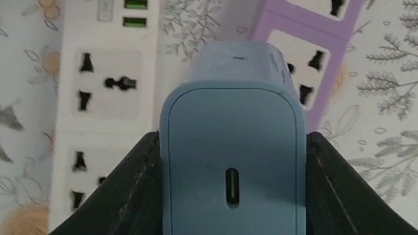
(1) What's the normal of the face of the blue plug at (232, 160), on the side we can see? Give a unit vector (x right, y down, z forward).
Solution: (-0.06, 0.33, -0.94)
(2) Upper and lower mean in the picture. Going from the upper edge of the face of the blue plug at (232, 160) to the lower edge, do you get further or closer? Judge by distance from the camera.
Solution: further
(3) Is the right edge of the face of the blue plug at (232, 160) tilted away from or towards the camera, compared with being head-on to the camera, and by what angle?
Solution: 1° towards the camera
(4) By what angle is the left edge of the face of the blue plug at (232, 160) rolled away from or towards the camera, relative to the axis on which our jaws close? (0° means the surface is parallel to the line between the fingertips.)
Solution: 0°
